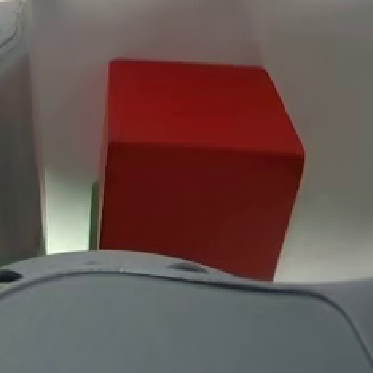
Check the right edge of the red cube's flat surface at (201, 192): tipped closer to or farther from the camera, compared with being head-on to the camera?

Farther.

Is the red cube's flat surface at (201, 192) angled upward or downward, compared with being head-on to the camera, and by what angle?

Down by 36 degrees.

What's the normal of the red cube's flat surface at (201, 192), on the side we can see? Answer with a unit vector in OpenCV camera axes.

[0.10, 0.58, -0.81]

